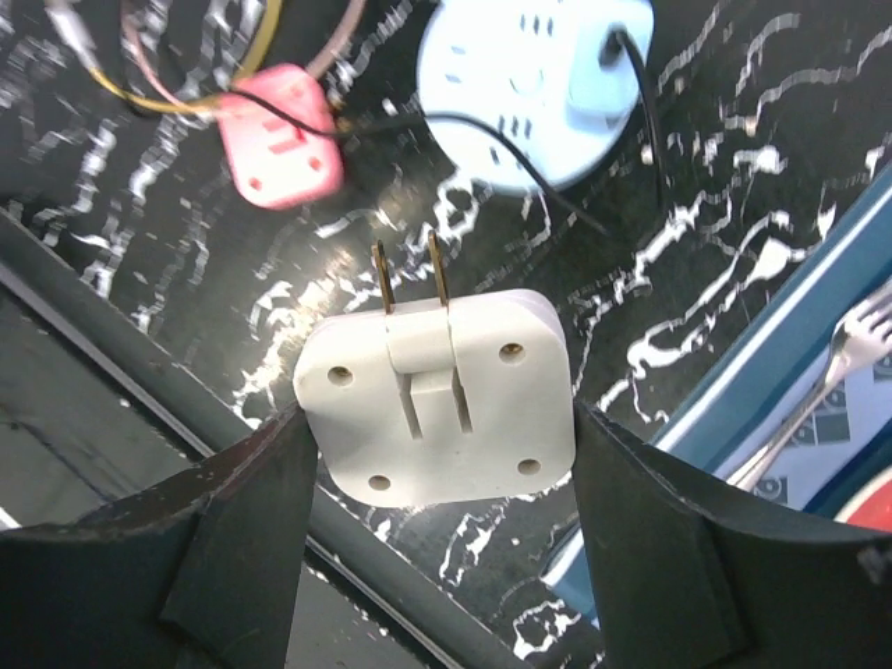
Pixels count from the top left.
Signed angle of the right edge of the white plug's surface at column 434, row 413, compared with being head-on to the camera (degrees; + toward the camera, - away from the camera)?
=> 3
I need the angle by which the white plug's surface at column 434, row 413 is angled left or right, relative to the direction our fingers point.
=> Left by 1°.
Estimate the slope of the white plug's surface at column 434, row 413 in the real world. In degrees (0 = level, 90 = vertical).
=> 26°.
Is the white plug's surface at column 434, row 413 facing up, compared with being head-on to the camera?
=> No.
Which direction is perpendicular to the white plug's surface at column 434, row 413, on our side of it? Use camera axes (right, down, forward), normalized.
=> (-0.03, 0.51, -0.86)
